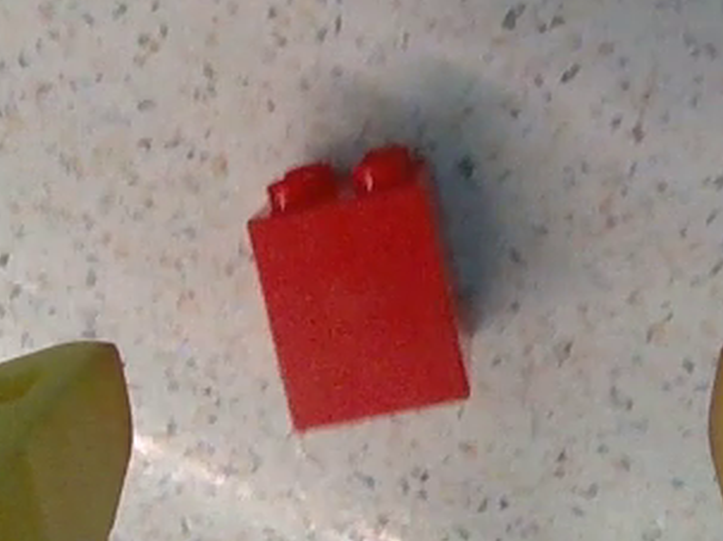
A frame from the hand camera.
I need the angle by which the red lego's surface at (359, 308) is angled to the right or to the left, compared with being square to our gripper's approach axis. left by 3 deg
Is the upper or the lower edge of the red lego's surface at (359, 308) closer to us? upper
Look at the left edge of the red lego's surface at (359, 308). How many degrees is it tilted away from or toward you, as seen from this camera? away by 6 deg
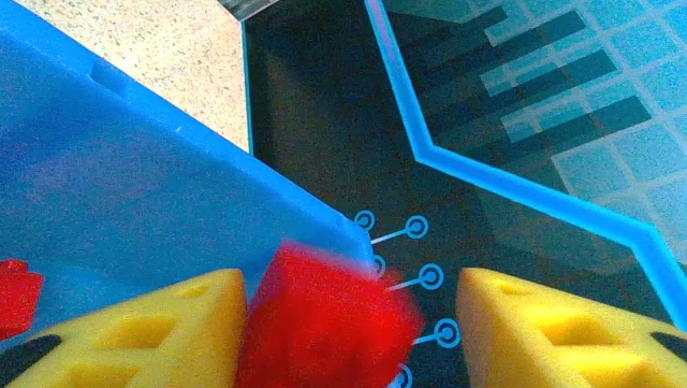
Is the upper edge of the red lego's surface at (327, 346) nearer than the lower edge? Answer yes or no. yes
